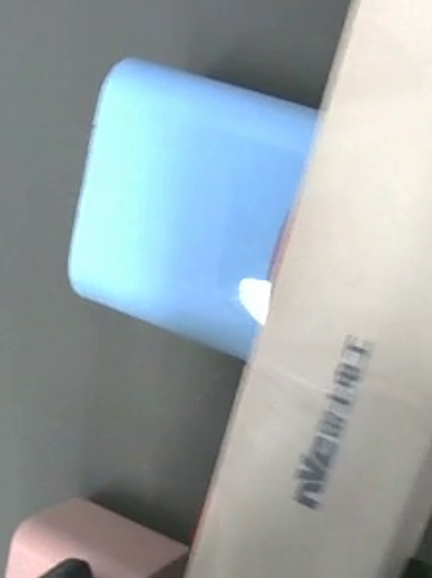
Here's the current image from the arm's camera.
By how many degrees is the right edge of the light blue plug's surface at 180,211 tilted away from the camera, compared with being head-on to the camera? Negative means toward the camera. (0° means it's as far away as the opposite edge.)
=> -30
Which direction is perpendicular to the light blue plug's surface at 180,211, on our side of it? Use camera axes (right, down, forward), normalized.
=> (-0.46, 0.08, -0.88)
